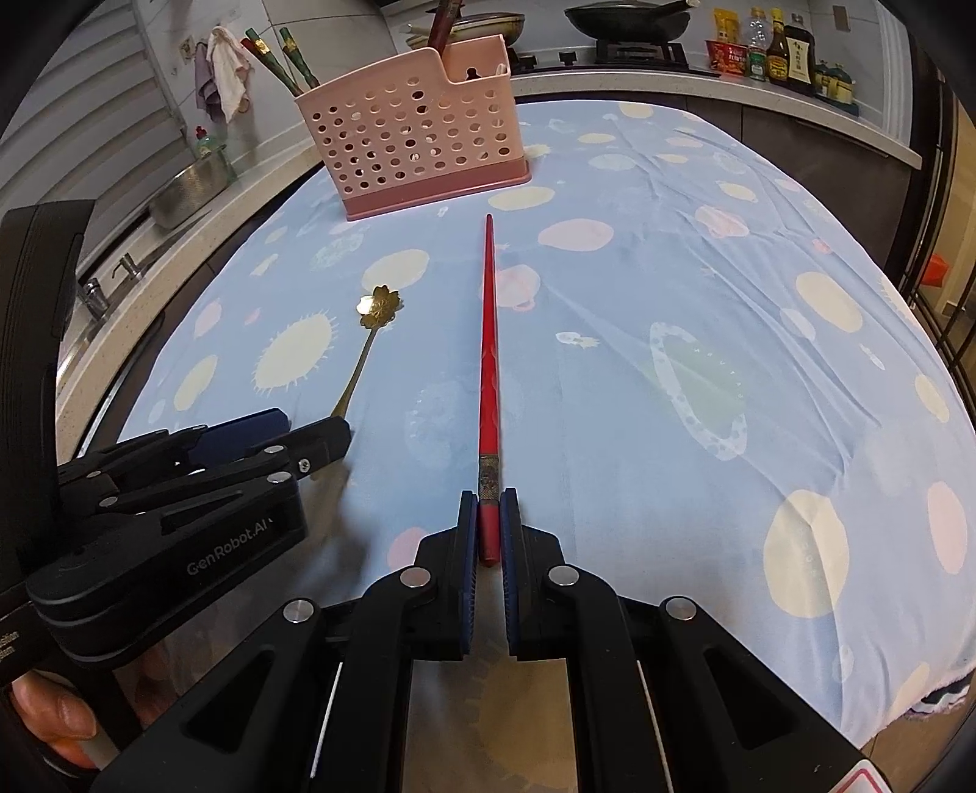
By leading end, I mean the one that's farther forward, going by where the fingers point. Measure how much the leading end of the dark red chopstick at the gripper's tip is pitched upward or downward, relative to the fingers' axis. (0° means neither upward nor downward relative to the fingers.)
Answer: up by 38 degrees
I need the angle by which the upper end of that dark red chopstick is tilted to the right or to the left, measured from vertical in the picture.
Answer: 0 degrees
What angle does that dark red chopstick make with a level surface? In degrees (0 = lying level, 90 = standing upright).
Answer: 2 degrees
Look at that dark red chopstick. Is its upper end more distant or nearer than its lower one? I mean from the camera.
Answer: more distant
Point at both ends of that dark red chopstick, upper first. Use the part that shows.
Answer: (489,215) and (488,566)
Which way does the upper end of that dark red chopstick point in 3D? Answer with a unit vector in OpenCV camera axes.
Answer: (0.00, -0.78, 0.63)
